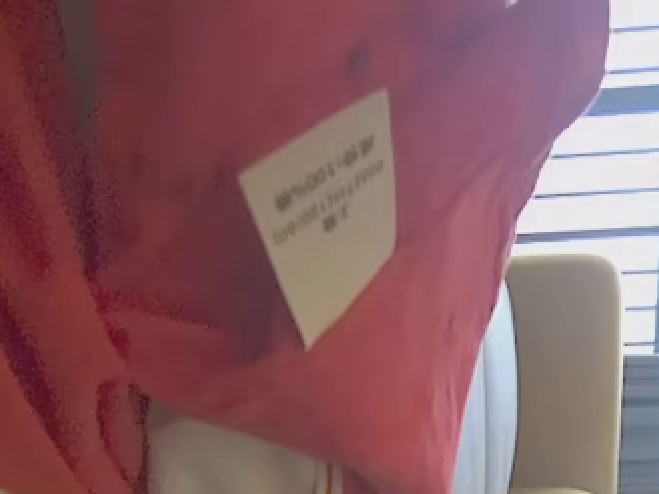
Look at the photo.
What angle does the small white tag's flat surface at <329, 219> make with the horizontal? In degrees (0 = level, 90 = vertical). 36 degrees.
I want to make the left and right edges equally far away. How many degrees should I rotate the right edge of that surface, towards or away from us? Turn it 42 degrees towards us.
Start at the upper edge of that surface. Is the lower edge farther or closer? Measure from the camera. Farther.
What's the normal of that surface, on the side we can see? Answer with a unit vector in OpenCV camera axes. x=0.65, y=0.23, z=-0.73
